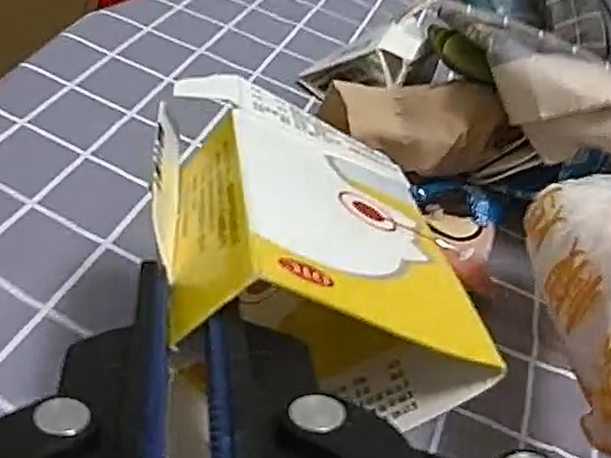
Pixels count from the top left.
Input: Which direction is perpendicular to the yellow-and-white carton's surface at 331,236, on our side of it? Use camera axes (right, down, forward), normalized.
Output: x=0.49, y=-0.76, z=-0.43
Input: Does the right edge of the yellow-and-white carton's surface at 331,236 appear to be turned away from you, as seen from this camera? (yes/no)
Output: yes
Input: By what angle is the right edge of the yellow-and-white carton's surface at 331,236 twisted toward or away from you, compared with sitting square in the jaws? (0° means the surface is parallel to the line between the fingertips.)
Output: 24° away
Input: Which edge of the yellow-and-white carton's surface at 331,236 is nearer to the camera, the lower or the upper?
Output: lower
